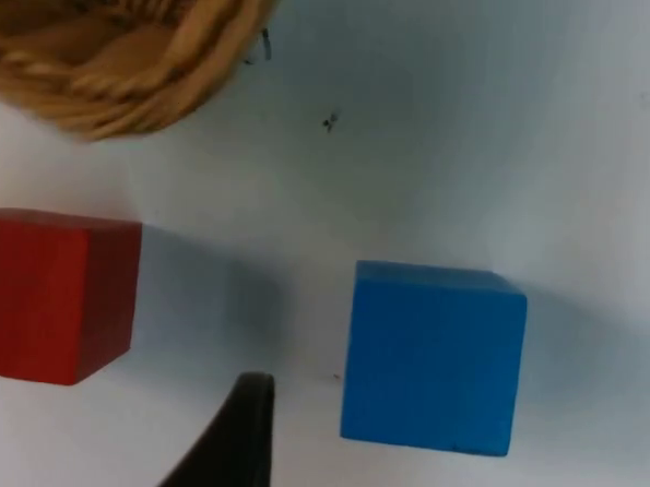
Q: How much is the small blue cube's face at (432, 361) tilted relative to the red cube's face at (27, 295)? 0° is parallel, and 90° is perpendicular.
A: 1°
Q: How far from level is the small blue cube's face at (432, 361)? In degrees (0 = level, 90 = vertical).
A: 1°
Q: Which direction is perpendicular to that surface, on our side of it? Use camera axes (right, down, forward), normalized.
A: x=-0.06, y=0.04, z=-1.00
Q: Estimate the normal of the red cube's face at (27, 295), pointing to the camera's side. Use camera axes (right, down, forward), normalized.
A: x=-0.05, y=0.04, z=-1.00
